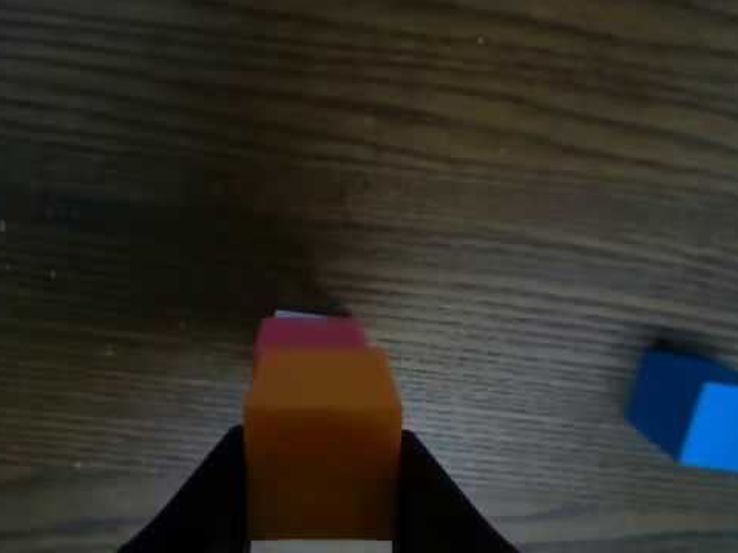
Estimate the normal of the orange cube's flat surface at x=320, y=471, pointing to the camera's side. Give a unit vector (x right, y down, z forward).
x=0.11, y=0.09, z=-0.99

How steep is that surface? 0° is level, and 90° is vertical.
6 degrees.

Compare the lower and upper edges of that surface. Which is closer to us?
Upper.

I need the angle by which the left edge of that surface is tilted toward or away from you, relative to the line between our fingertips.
4 degrees toward.

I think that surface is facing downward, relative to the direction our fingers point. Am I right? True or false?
False.

